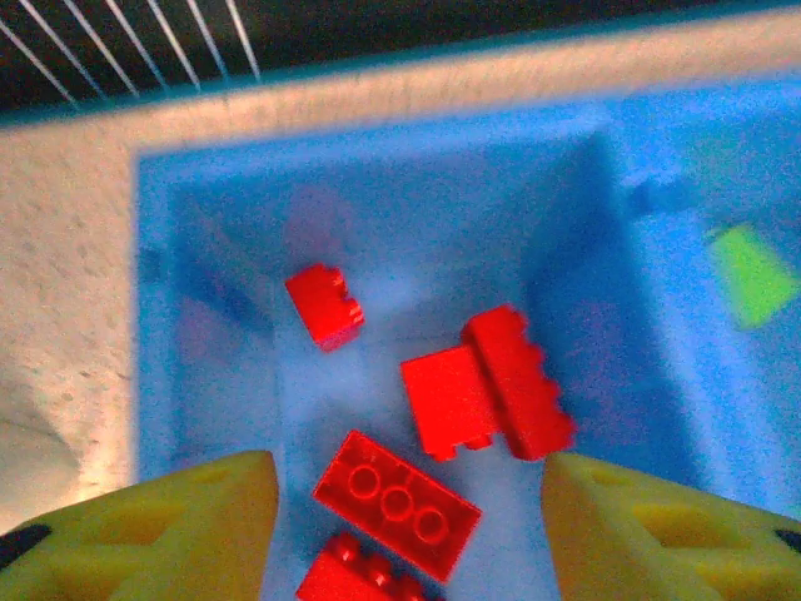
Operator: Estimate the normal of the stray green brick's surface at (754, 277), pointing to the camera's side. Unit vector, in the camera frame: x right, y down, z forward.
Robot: [0.00, -0.24, -0.97]
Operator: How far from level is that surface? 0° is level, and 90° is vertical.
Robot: 2°
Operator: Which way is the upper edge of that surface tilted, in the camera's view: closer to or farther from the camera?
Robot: farther from the camera
